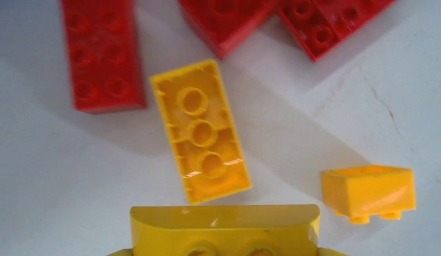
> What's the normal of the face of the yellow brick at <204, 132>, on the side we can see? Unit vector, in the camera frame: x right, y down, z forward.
x=-0.05, y=-0.06, z=-1.00
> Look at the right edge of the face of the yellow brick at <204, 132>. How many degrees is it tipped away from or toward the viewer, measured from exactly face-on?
6 degrees toward the viewer
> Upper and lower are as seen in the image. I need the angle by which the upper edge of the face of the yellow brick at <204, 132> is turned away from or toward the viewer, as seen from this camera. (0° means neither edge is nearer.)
2 degrees away from the viewer
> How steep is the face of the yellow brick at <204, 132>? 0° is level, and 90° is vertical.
4 degrees
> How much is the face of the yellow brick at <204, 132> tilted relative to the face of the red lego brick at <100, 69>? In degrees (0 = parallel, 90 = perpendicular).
5 degrees
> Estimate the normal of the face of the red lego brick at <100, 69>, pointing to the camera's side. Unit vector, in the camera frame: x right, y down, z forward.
x=0.04, y=-0.05, z=-1.00
